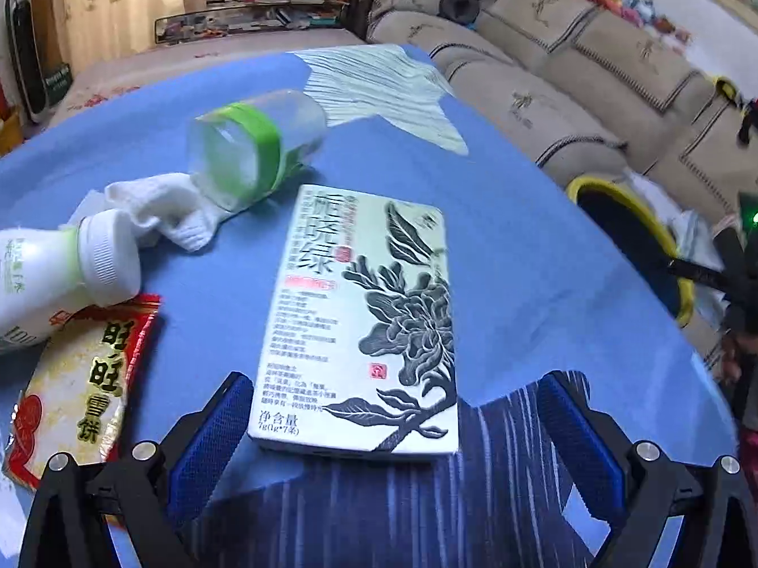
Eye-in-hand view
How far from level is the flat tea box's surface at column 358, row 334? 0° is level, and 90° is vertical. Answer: 1 deg
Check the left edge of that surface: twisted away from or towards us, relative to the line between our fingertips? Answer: towards us
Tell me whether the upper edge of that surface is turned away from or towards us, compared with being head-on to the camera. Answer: away from us
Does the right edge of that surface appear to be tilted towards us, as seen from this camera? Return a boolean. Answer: false
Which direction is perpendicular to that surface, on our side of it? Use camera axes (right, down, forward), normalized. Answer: x=0.22, y=-0.52, z=-0.82
